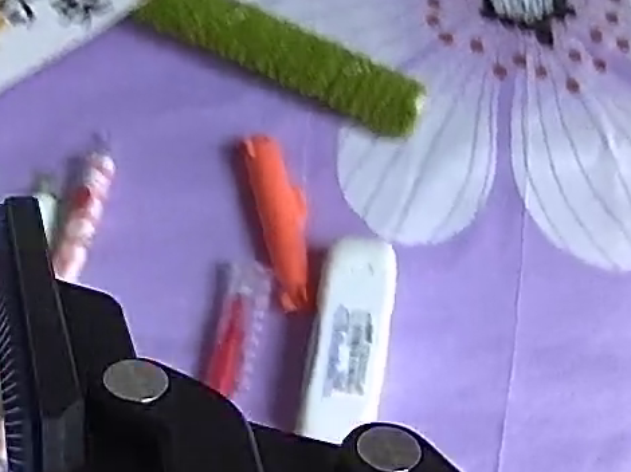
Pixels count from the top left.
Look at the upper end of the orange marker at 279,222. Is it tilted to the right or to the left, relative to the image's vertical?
to the left
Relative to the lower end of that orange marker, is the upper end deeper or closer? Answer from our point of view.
deeper
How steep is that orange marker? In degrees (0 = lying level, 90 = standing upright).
1 deg
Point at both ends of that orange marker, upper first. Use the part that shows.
256,134 and 301,311
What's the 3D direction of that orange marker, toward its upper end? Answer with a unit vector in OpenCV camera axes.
(-0.27, -0.89, 0.37)
